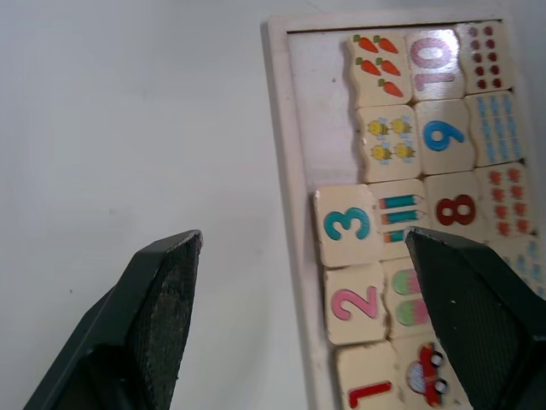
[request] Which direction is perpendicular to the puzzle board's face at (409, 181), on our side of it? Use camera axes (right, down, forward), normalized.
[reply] [0.07, -0.07, -0.99]
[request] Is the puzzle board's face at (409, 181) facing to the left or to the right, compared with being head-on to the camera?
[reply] Right.
